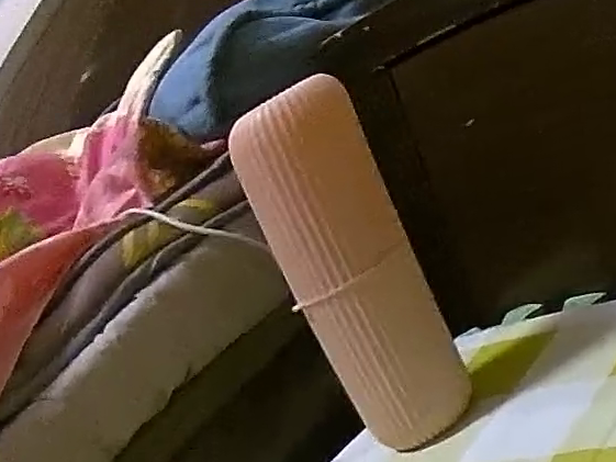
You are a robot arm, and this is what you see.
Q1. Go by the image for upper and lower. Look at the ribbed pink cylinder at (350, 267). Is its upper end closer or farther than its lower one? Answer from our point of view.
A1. closer

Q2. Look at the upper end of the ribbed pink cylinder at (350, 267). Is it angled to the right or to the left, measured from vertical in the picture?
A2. left

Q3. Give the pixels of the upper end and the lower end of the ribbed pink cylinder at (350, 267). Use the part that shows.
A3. (279, 92) and (435, 441)

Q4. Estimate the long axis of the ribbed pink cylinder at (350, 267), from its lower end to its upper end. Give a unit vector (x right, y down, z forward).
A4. x=-0.46, y=-0.88, z=-0.09

